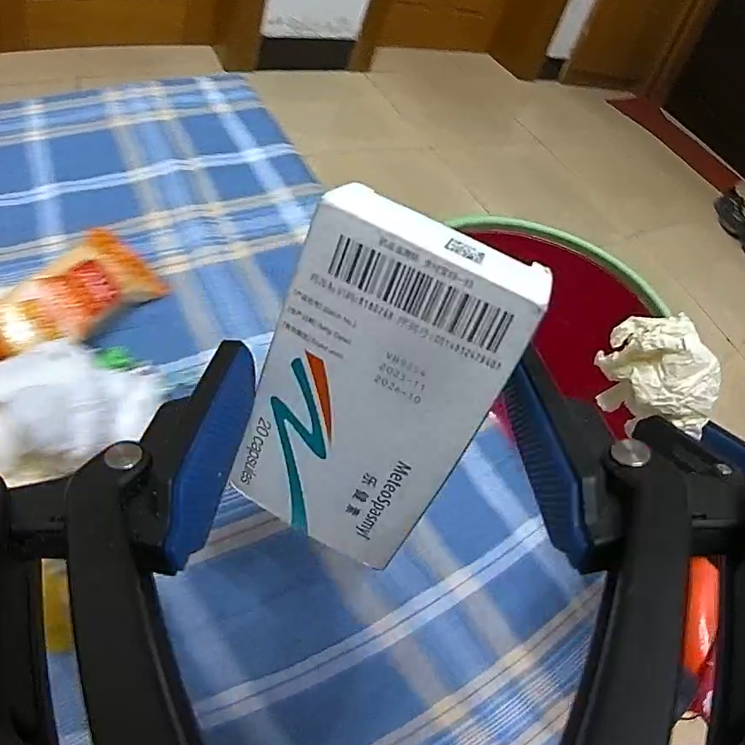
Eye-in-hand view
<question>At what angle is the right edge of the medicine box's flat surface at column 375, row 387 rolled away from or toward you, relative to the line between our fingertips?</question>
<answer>Toward me by 19°.</answer>
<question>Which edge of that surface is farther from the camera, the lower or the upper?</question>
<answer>The lower edge.</answer>
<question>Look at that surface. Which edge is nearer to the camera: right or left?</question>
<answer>The right edge.</answer>
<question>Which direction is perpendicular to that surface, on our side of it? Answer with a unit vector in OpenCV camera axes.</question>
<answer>x=-0.33, y=0.43, z=-0.84</answer>
